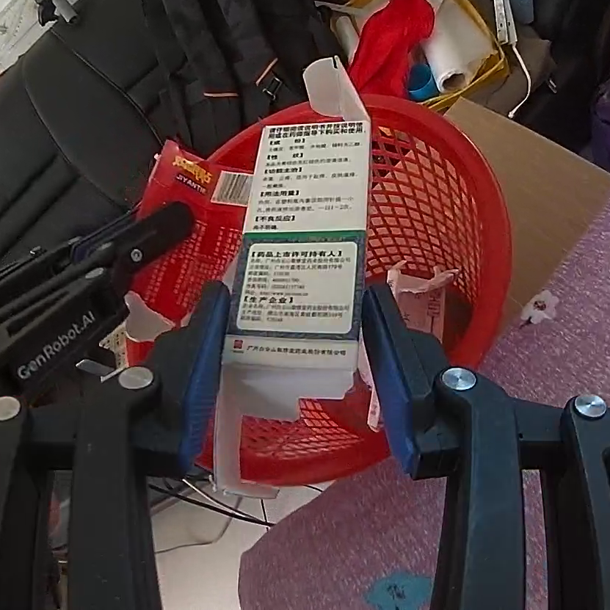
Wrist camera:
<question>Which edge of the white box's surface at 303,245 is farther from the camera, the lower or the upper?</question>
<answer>The upper edge.</answer>
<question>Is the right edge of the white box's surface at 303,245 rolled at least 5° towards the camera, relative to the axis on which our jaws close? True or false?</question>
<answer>True.</answer>
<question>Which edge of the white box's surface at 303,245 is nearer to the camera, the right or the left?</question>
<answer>The right edge.</answer>
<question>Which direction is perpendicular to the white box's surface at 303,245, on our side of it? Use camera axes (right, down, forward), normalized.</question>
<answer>(-0.30, -0.34, -0.89)</answer>
